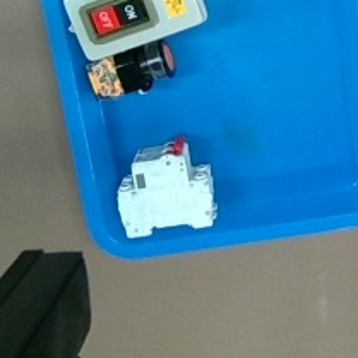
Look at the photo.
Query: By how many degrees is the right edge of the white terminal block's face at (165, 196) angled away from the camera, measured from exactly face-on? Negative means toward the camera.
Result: -8
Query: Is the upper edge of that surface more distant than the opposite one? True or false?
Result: false
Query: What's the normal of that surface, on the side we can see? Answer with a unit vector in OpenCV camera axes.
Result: x=-0.11, y=0.31, z=-0.94
